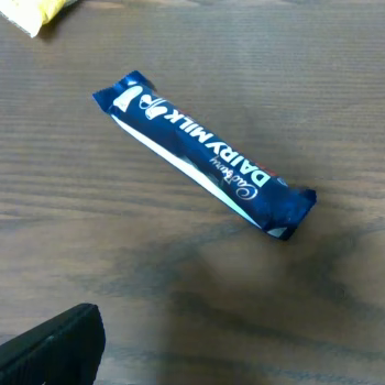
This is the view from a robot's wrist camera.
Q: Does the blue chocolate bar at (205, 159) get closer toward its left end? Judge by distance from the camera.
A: no
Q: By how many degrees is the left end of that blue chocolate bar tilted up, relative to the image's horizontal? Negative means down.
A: 35
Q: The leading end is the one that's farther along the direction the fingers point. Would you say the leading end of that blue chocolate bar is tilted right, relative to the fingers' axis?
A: no
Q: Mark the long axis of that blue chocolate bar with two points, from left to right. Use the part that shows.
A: (100, 85) and (299, 225)
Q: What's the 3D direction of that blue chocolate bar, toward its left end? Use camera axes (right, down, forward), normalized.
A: (-0.73, -0.55, 0.40)
